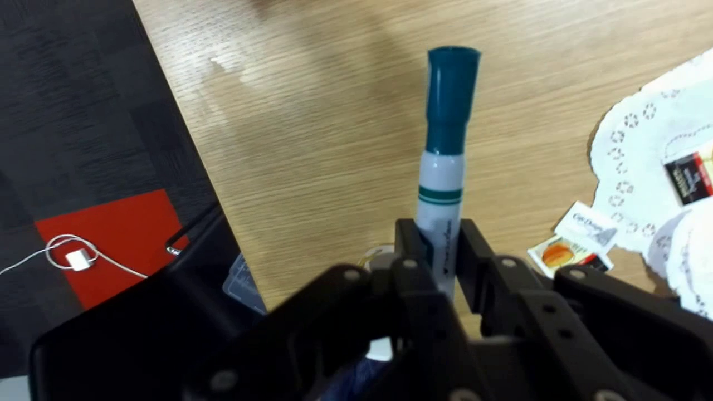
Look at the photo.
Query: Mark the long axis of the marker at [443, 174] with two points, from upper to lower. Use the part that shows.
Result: [450, 46] and [436, 297]
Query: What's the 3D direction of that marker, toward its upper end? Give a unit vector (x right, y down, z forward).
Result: x=-0.03, y=-0.92, z=-0.38
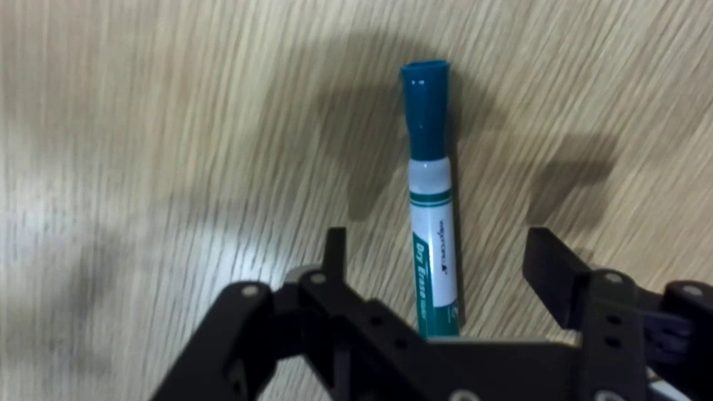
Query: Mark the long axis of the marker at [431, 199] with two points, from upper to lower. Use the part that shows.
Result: [423, 61] and [440, 337]
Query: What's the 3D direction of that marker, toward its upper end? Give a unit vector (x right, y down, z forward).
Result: x=-0.11, y=-0.95, z=-0.28
